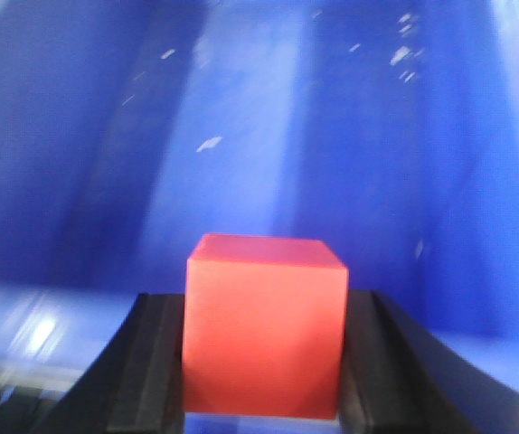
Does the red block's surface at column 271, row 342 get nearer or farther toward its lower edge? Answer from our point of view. farther
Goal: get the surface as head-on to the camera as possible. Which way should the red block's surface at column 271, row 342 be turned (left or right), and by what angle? turn it 3° left
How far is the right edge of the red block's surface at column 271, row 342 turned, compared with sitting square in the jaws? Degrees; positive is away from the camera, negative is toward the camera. 0
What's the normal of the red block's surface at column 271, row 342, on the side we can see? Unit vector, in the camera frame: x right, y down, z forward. x=0.02, y=0.25, z=-0.97
